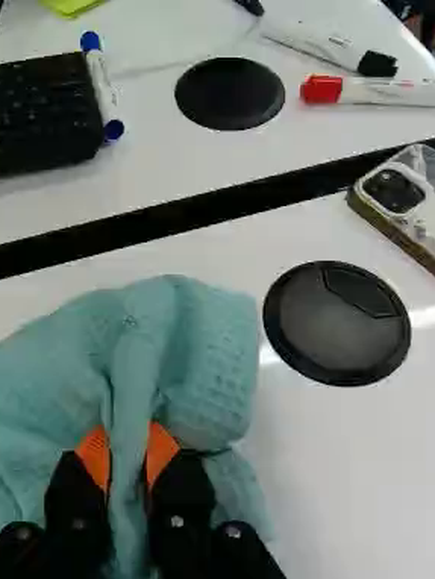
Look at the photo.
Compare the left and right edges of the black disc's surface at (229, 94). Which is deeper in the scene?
right
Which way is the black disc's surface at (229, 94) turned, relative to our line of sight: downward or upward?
up
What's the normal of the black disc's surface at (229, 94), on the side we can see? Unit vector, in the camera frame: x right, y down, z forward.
(0.16, -0.52, -0.84)
